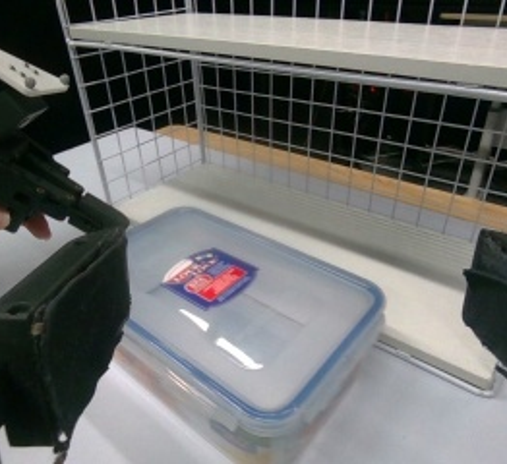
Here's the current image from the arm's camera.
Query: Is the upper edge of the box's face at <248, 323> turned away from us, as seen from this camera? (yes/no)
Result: Yes
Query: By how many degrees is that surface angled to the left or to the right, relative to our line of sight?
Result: 2 deg left
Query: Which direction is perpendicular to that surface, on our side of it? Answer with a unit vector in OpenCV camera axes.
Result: (-0.02, -0.83, -0.55)
